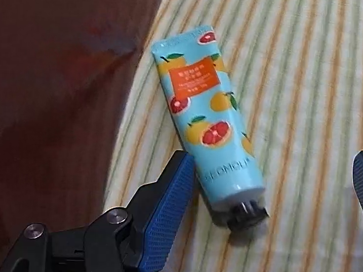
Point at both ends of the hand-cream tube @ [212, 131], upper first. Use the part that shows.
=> [181, 31] and [249, 228]
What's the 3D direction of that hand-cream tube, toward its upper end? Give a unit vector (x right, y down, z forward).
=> x=-0.21, y=-0.81, z=0.54
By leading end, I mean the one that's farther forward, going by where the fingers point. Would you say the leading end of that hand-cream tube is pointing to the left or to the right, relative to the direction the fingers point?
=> to the left
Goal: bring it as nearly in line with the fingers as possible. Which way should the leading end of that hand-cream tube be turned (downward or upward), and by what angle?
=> turn it downward by 34°
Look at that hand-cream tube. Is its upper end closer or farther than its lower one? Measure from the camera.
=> farther
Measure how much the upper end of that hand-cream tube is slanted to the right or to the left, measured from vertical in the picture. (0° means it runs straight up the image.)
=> to the left by 19°
